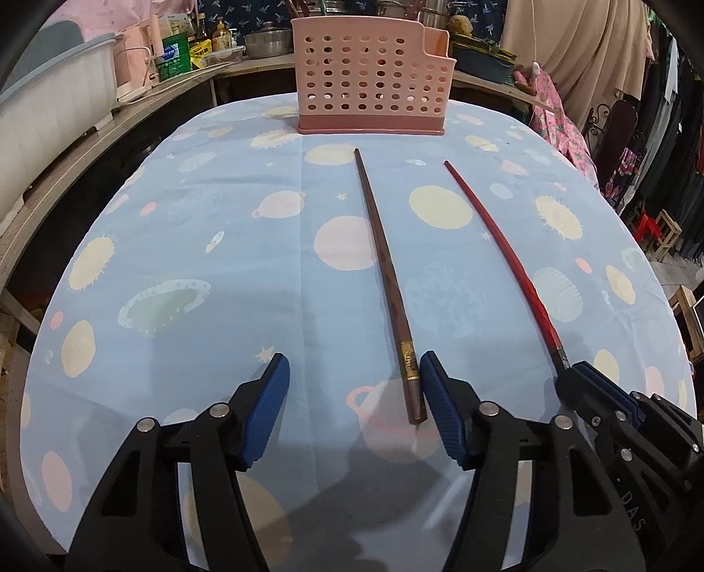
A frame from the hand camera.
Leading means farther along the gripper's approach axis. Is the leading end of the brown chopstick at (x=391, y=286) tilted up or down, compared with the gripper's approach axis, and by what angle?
39° up

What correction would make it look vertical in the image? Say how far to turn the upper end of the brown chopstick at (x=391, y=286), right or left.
turn it 13° right

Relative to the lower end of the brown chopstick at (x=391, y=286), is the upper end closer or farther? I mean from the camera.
farther

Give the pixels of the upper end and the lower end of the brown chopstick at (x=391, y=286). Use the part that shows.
(x=355, y=148) and (x=419, y=424)

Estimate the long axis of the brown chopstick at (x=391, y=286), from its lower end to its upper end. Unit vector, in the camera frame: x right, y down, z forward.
[-0.11, -0.81, 0.58]

